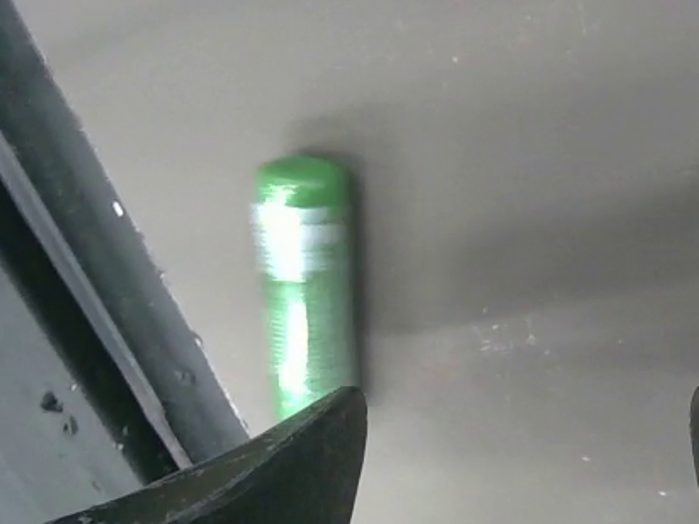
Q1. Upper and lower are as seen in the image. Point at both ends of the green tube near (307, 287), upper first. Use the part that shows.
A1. (297, 157) and (317, 415)

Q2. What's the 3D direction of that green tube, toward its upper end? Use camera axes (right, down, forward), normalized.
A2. [-0.03, -0.93, -0.37]

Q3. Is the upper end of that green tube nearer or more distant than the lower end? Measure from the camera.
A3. nearer

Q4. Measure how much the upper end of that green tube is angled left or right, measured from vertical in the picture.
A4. 4° left

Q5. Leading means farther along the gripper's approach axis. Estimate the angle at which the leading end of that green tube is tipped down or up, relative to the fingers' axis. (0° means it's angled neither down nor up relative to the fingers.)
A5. 65° up

